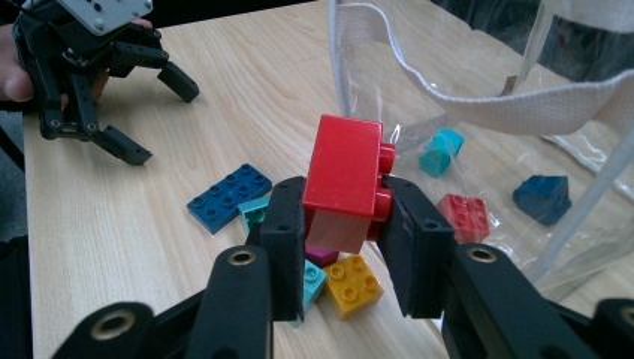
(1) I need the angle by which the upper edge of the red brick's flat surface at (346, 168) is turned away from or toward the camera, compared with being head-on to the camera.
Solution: 31 deg away
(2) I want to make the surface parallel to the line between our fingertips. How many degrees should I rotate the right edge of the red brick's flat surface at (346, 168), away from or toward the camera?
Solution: turn it 1 deg toward the camera
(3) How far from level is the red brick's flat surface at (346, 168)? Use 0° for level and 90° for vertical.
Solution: 10 deg
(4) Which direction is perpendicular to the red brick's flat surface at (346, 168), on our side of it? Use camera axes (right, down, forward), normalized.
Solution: [0.02, -0.49, -0.87]
